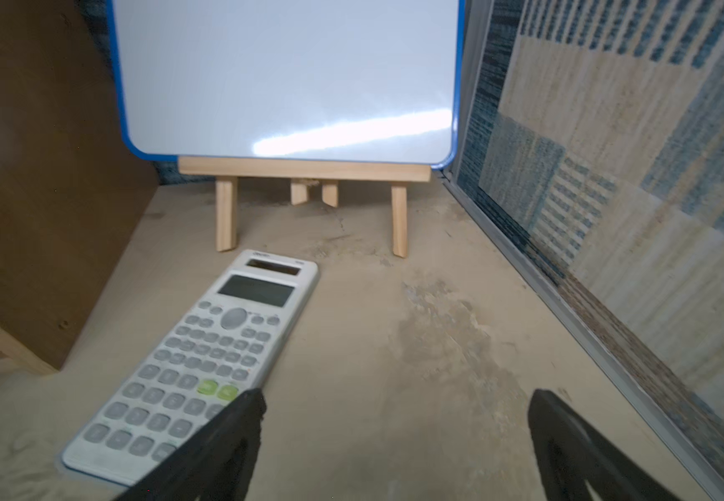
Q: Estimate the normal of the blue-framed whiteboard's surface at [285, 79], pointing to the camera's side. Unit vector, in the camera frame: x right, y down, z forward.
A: (-0.03, 0.20, -0.98)
